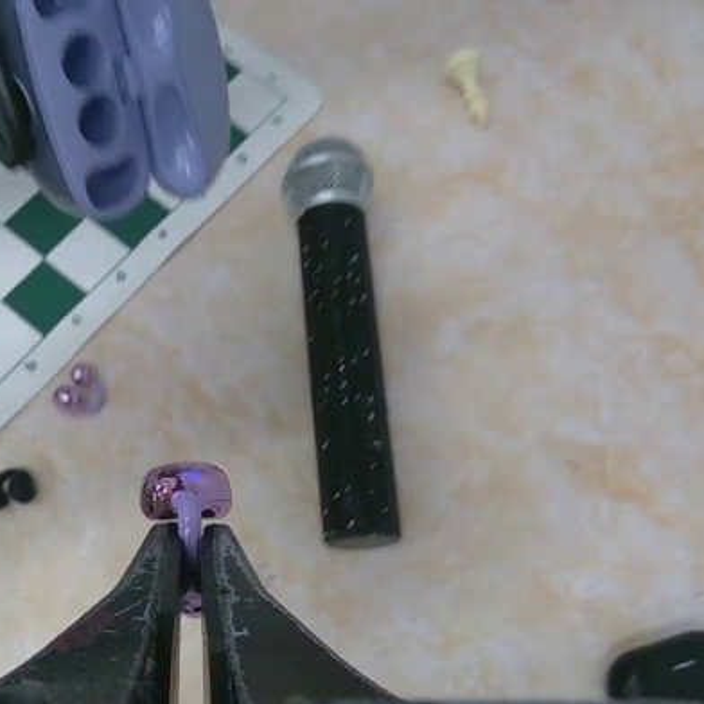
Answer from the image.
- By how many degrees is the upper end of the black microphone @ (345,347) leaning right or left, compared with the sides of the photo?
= 6° left
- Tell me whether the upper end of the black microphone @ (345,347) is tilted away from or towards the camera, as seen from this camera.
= Away from the camera
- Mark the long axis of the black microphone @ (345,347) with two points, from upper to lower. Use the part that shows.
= (324,138) and (364,547)
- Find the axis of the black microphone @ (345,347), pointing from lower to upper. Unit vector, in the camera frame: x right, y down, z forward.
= [-0.10, -0.92, 0.37]
